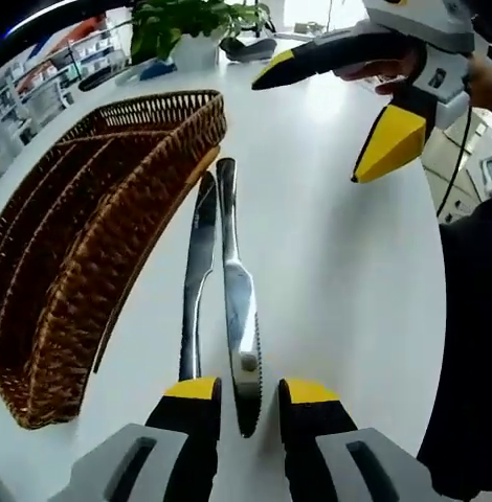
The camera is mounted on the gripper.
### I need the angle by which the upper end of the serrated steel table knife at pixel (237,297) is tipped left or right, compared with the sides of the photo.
7° left

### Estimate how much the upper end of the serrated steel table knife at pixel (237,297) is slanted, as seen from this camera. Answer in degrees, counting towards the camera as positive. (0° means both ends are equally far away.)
-27

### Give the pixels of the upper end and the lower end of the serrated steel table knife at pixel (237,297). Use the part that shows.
(224,158) and (256,435)

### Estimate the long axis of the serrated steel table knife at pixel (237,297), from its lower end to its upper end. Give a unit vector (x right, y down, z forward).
[-0.12, -0.87, 0.48]

